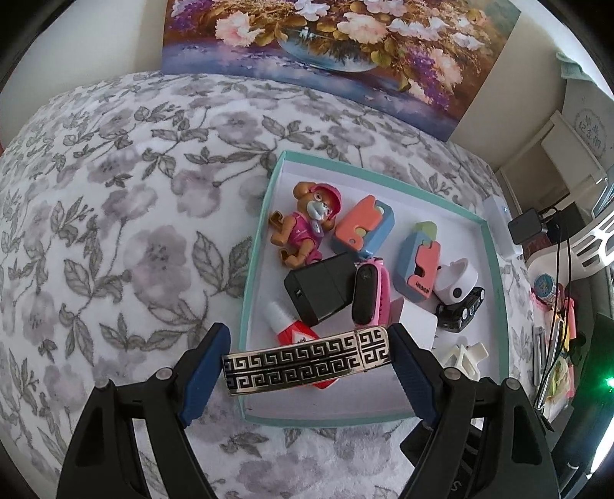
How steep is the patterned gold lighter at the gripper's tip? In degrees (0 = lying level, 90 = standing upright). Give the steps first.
Ends: right (390, 341); left (224, 377)
Axis, left to right (right, down, forward): (0.97, -0.17, 0.14)
Up: (0.23, -0.42, -0.88)
Result: 10°
